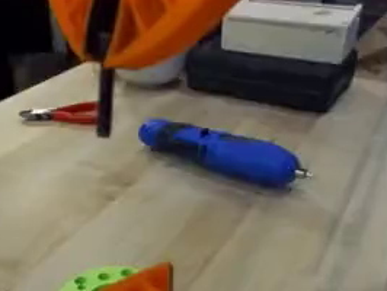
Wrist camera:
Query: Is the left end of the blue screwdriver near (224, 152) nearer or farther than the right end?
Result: Farther.
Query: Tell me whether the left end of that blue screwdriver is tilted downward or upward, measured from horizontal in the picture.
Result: Upward.
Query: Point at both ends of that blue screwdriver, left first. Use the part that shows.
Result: (139, 128) and (310, 176)
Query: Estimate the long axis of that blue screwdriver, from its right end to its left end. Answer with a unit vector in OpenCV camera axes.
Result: x=-0.81, y=-0.23, z=0.53
